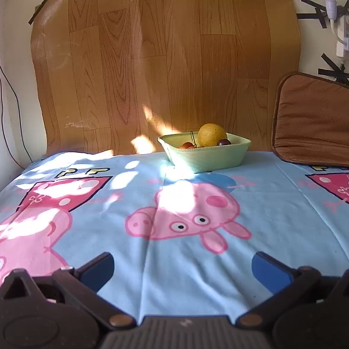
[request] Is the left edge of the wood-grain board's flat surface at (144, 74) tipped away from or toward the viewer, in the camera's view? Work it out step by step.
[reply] Normal (right, down, forward): x=-0.09, y=0.45, z=-0.89
Result: away from the viewer
